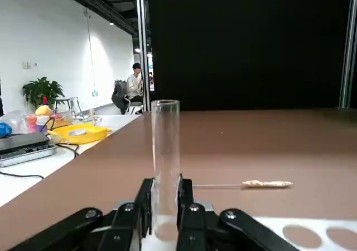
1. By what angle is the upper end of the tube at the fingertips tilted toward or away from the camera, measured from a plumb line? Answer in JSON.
{"direction": "away", "degrees": 2}
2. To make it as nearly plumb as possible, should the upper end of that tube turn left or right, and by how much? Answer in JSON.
{"turn": "left", "degrees": 4}
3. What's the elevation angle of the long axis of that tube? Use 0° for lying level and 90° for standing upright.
85 degrees
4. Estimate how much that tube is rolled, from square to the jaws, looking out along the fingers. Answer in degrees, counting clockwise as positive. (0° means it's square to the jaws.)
2
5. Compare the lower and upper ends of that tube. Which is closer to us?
the upper end
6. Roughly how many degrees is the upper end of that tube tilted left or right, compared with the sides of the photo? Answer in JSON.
{"direction": "right", "degrees": 1}
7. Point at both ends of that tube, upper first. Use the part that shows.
[167, 100] and [164, 241]
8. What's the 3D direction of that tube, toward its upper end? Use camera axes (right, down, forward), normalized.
x=0.03, y=-0.99, z=-0.17
